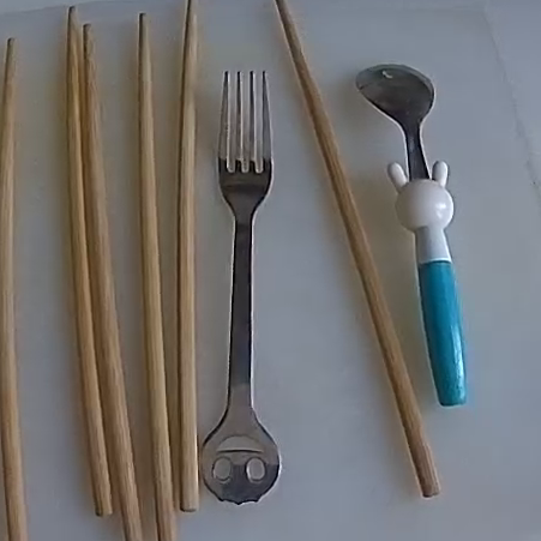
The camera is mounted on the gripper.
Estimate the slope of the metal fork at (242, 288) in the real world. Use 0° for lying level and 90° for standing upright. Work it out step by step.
Ends: upper (247, 71); lower (238, 504)
Axis, lower to upper (right, down, forward): x=0.00, y=-0.93, z=0.37
Up: x=0.02, y=-0.38, z=-0.92
Result: 0°
